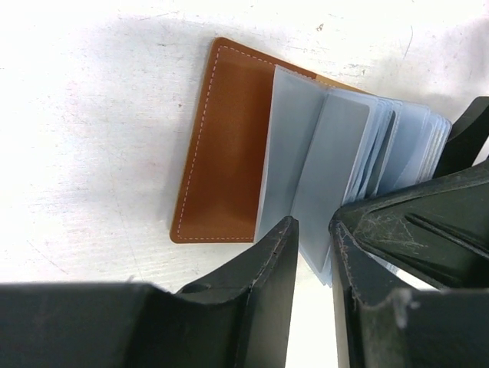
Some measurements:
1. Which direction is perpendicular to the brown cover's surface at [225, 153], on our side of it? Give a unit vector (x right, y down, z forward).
x=0.31, y=0.35, z=-0.88
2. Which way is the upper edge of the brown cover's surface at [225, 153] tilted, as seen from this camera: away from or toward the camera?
toward
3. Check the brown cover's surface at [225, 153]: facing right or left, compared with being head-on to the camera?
right
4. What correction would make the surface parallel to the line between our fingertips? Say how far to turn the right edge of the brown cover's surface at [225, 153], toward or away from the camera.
turn it toward the camera by 31°
